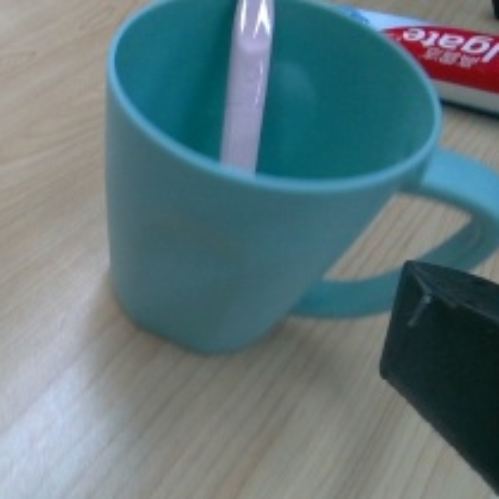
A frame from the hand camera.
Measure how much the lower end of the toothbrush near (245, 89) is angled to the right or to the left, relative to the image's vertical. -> To the left by 6 degrees.
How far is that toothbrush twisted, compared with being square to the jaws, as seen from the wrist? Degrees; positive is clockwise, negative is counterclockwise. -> 4
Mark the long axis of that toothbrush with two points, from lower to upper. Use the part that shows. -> (236, 170) and (255, 0)
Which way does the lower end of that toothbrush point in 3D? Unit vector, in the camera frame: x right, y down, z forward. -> x=-0.11, y=0.99, z=0.11
